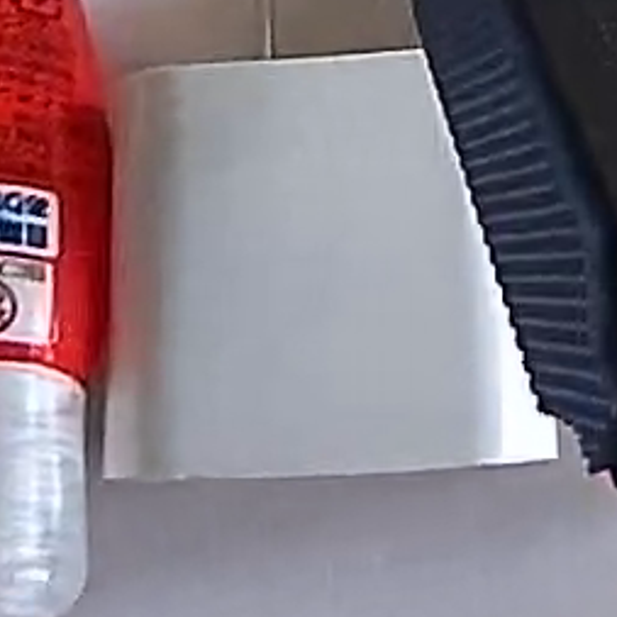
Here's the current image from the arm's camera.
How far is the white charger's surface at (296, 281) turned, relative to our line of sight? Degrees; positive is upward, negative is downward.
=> 6
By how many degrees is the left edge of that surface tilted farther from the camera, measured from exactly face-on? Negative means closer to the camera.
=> 4
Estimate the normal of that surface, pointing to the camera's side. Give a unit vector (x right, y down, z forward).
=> x=-0.07, y=-0.09, z=-0.99
